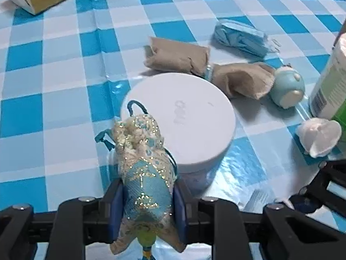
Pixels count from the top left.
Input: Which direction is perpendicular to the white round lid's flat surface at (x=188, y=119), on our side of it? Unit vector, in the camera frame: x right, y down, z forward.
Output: x=0.10, y=-0.57, z=-0.82
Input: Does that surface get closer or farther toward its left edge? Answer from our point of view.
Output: closer
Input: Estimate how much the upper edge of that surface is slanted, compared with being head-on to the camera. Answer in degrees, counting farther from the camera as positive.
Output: 37
